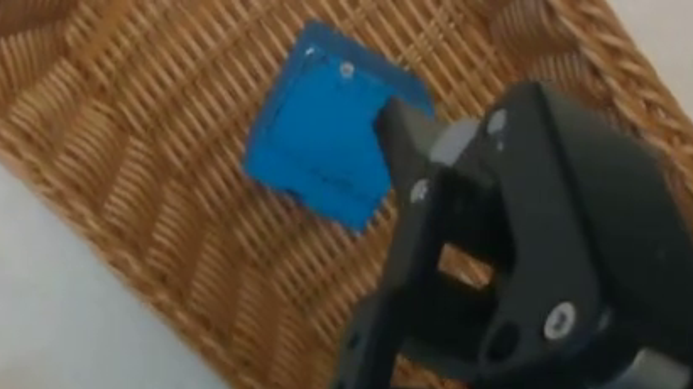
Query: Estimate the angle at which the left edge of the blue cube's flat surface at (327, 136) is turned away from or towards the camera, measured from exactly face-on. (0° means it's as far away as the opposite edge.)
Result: 0°.
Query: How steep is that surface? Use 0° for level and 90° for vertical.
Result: 1°.
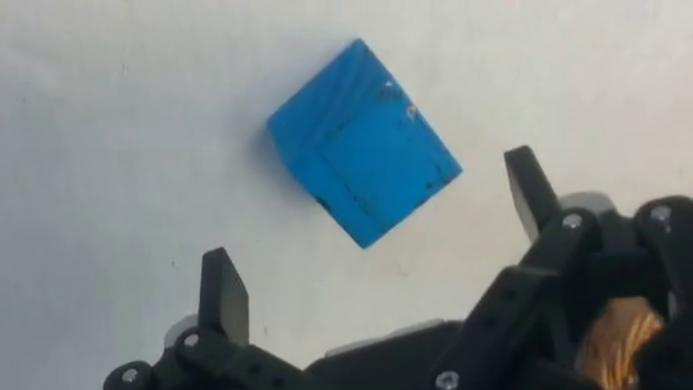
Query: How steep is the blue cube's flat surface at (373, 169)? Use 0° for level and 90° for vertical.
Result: 3°.
